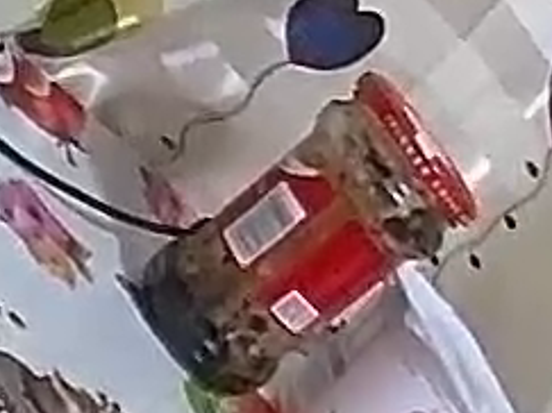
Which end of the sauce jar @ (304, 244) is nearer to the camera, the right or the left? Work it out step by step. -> Ends: right (436, 138); left (169, 350)
Axis, left to right (right, down, forward): (0.78, -0.60, -0.18)
Result: Right.
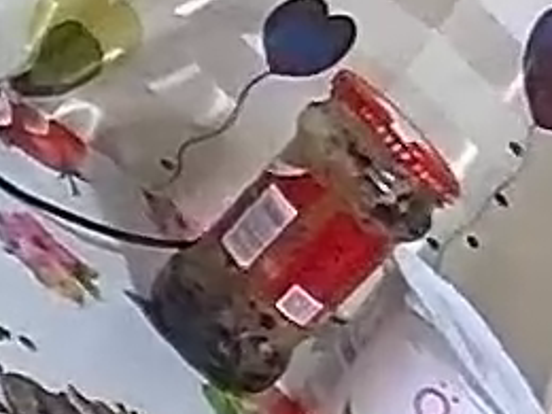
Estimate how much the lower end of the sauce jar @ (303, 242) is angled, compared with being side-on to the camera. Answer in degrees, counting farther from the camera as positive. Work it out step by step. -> Ends: lower (191, 364); upper (410, 119)
Axis, upper to lower (right, down, forward): (-0.66, 0.72, 0.20)
Result: 12
